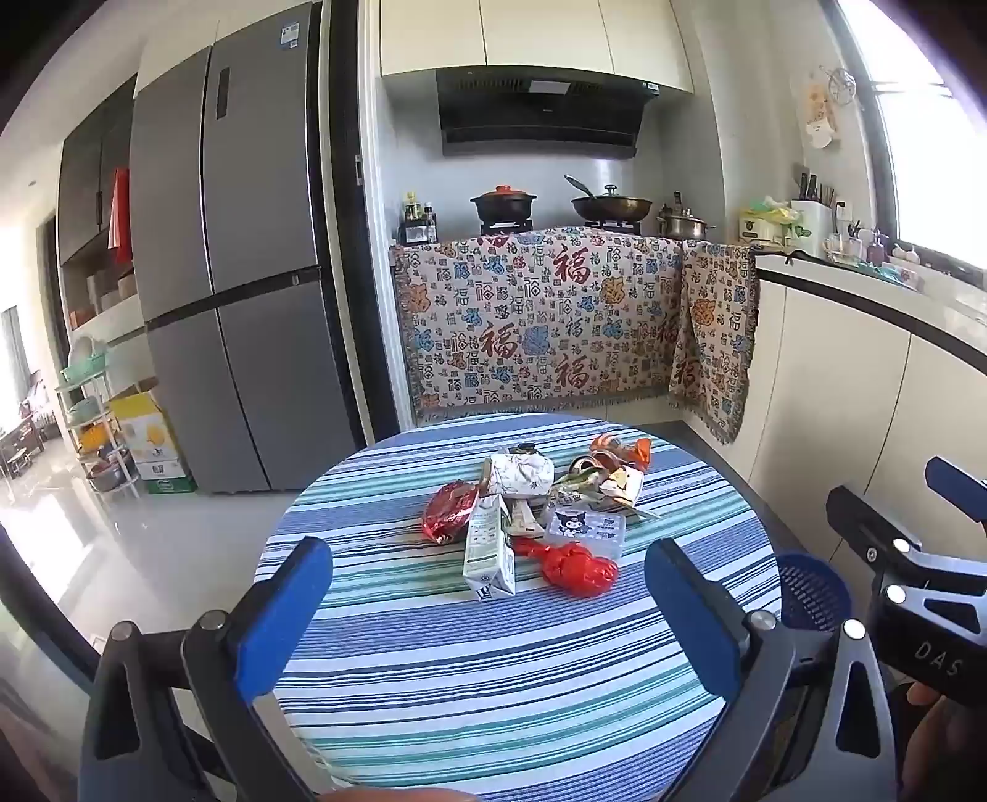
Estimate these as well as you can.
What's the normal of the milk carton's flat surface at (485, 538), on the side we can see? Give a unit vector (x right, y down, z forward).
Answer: x=-0.25, y=-0.87, z=-0.42
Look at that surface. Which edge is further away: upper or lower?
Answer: the upper edge
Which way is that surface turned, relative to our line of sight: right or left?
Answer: left
